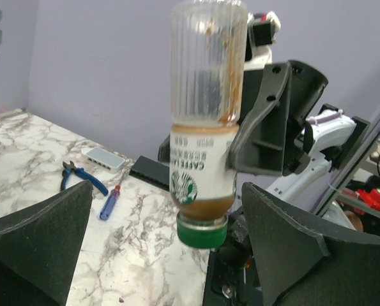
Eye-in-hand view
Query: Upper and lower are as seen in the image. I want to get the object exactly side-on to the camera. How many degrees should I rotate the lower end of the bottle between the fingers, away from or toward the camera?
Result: Turn it 9 degrees toward the camera.
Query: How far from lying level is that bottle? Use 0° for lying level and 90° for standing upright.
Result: 68 degrees.
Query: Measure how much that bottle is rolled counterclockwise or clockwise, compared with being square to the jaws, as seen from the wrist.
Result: 3 degrees clockwise.
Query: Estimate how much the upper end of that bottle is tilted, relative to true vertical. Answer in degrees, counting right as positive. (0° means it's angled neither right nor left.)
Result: -20
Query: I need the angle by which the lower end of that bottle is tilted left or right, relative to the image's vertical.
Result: 4 degrees left.
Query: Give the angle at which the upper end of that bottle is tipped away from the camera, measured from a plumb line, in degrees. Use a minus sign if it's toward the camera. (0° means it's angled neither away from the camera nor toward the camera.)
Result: 9
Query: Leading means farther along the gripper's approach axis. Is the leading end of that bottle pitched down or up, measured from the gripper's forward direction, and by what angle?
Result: 53 degrees up.
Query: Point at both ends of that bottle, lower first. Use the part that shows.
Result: (196,248) and (213,0)
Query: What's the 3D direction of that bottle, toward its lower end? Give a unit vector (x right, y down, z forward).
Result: [-0.06, 0.98, 0.21]
